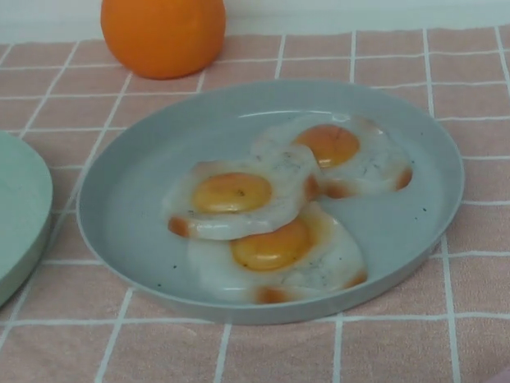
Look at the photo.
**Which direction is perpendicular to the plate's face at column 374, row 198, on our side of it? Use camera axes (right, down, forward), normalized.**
(-0.11, -0.80, -0.59)

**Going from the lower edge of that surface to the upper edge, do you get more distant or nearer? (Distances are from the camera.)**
More distant

